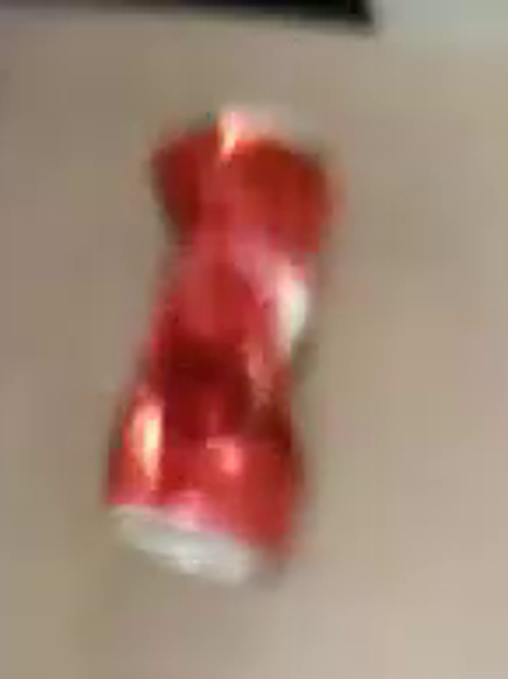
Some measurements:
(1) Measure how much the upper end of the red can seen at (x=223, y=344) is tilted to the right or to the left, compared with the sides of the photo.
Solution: 7 deg right.
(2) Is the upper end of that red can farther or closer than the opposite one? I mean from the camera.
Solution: Farther.
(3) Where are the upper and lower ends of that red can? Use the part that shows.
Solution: (x=247, y=113) and (x=187, y=574)
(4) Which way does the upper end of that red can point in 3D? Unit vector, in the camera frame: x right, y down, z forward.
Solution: (0.14, -0.91, 0.39)
